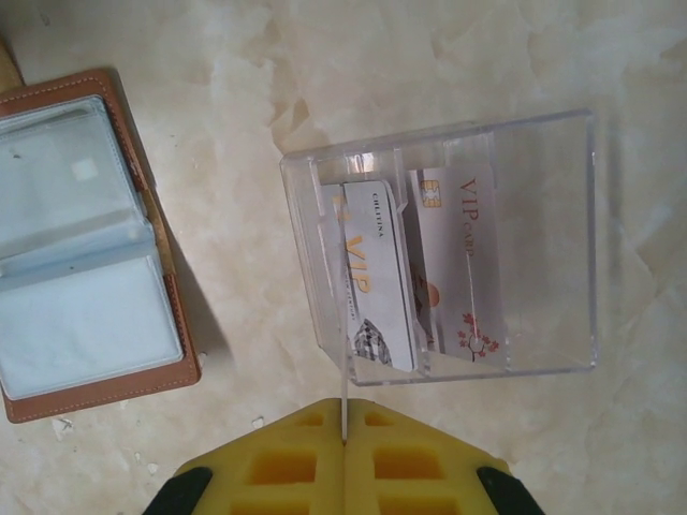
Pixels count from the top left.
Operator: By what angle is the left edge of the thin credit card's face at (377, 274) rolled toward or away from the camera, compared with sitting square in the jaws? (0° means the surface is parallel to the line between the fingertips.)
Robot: 43 deg away from the camera
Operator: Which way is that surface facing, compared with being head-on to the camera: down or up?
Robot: down
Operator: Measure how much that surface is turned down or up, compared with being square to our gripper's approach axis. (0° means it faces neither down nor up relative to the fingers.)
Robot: 1 deg up
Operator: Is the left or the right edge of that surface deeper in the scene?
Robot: the left edge
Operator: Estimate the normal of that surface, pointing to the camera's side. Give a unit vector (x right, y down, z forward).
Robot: (-0.68, 0.31, -0.67)
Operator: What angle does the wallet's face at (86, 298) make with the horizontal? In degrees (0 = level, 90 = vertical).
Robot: 5 deg
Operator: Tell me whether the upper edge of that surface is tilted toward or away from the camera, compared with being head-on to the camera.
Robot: toward the camera
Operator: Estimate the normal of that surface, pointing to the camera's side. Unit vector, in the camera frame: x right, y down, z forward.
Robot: (0.02, 0.18, -0.98)
